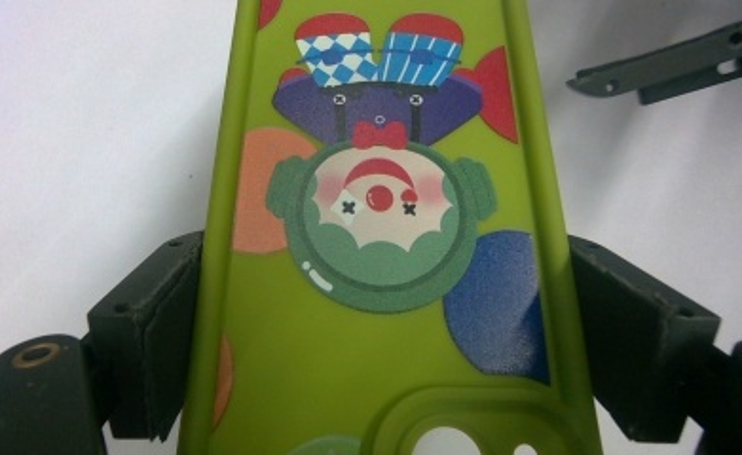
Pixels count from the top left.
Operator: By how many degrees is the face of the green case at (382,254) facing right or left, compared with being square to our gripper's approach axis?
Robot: 3° left
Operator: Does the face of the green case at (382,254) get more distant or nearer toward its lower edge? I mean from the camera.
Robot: nearer
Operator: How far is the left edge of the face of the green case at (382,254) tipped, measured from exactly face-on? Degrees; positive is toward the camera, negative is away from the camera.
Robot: 3
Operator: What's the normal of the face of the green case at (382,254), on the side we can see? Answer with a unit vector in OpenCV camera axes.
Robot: [0.03, -0.32, -0.95]
